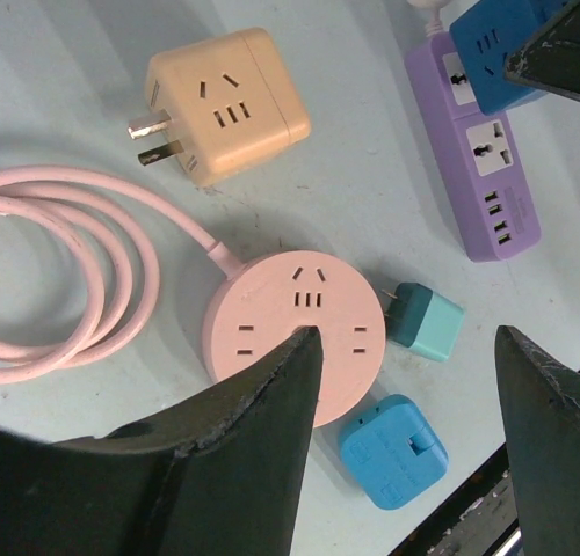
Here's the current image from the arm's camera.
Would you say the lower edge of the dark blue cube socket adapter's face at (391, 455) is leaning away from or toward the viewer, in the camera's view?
Away from the viewer
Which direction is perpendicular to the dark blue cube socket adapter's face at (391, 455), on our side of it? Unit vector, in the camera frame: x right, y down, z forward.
x=0.05, y=0.11, z=-0.99
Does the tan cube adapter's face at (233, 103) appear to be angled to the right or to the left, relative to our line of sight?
To the right
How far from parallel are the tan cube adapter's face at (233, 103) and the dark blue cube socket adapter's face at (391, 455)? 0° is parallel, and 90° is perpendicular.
15 deg
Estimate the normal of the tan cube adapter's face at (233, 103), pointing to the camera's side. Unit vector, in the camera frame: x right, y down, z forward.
x=0.29, y=0.00, z=-0.96
